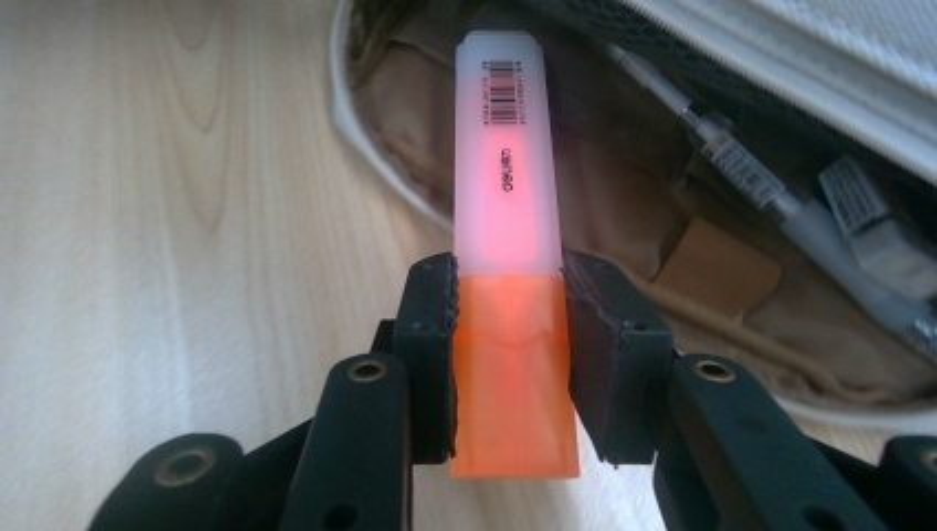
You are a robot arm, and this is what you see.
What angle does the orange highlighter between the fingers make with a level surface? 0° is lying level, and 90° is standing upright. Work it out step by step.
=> Ends: upper (497, 29); lower (519, 477)
Axis, lower to upper (right, down, forward): (0.00, -0.89, 0.45)
Up: (0.01, -0.39, -0.92)
Result: 4 deg.
